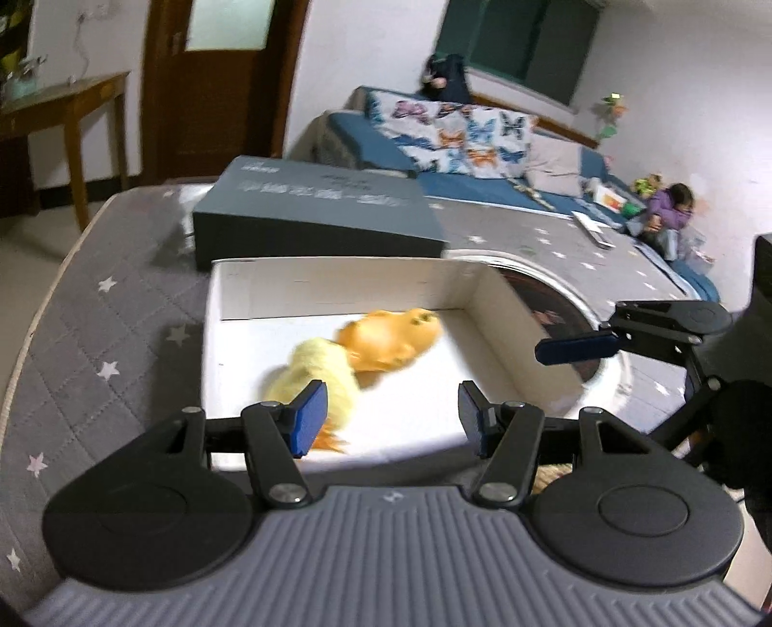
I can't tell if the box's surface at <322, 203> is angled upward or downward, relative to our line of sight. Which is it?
Upward
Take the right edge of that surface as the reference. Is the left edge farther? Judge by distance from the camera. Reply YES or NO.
NO
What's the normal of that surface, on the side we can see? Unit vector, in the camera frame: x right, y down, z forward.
(0.21, -0.74, -0.63)
